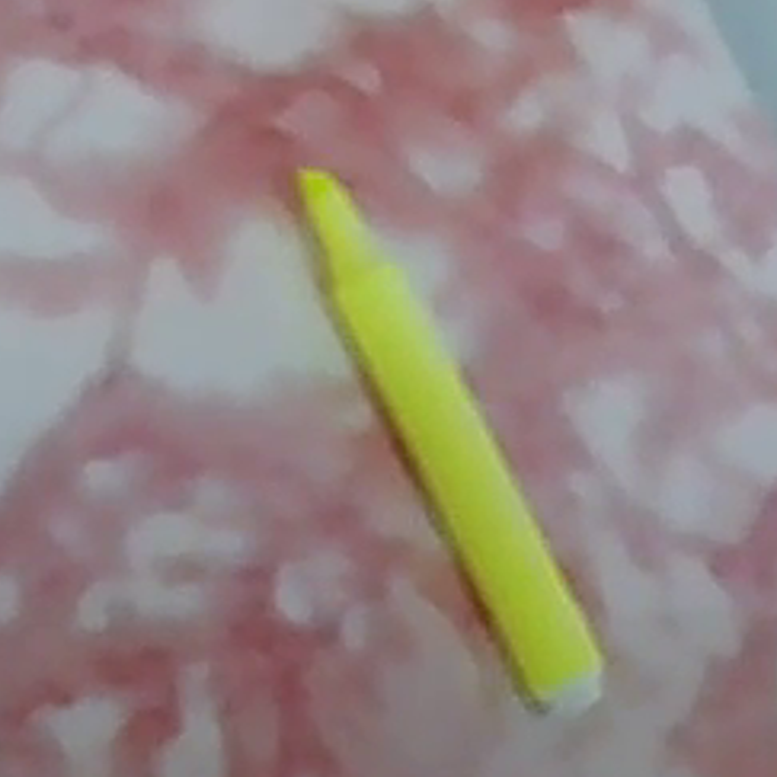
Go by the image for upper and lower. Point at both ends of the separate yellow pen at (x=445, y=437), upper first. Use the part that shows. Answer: (x=307, y=171) and (x=582, y=706)
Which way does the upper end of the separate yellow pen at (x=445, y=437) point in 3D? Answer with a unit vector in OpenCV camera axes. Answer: [-0.45, -0.88, 0.17]
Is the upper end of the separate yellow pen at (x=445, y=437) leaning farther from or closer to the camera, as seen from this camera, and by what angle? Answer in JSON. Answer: {"direction": "farther", "degrees": 8}
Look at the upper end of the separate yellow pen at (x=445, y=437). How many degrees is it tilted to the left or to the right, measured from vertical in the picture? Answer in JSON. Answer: {"direction": "left", "degrees": 27}
